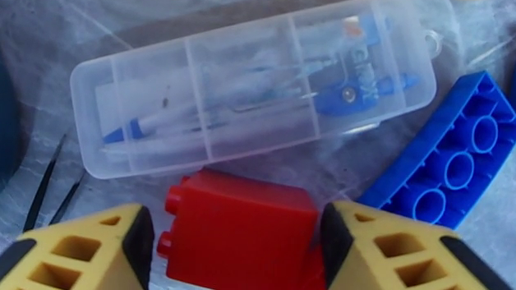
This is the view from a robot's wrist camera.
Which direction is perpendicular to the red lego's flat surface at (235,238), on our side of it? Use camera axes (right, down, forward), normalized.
(0.02, 0.06, -1.00)

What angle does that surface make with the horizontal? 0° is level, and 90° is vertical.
4 degrees.

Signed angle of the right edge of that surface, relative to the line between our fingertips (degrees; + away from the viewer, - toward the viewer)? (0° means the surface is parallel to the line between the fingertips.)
-3

